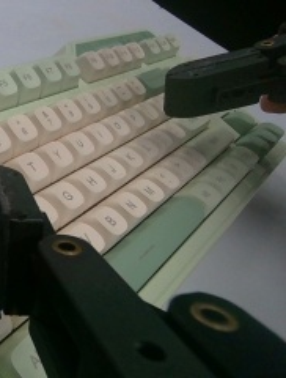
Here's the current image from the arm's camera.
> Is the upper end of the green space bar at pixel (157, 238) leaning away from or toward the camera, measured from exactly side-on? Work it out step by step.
Ends: upper (196, 199); lower (121, 276)
Axis, lower to upper (right, down, forward): x=0.39, y=-0.35, z=0.85
Result: Away from the camera.
